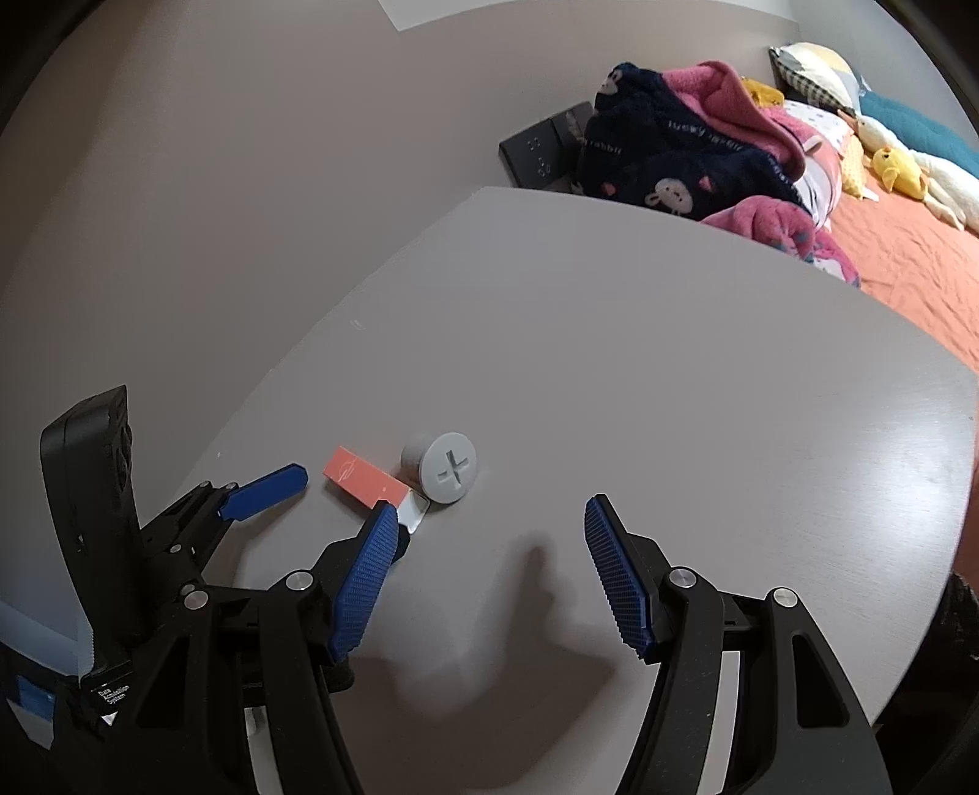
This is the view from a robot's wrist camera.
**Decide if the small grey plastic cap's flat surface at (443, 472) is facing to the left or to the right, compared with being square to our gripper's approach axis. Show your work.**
Normal (right, down, forward): (0.63, 0.13, -0.77)
Fingers: (0.00, -0.22, 0.98)
Result: Right.

